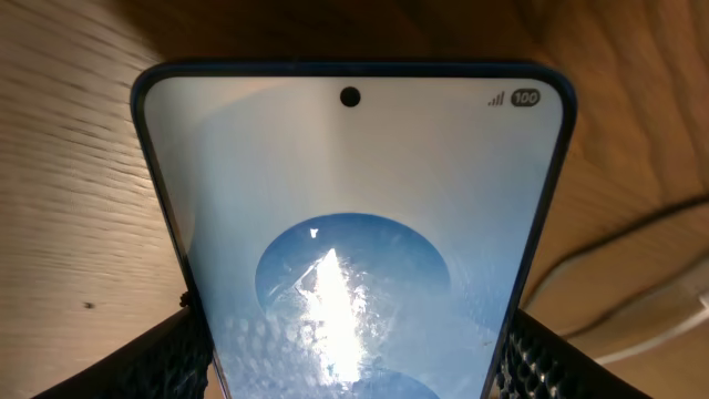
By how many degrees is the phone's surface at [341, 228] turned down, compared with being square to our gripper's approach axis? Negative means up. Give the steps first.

Normal (right, down, forward): (-0.03, 0.47, -0.88)
Fingers: (0.01, -0.44, 0.90)
Result: 2

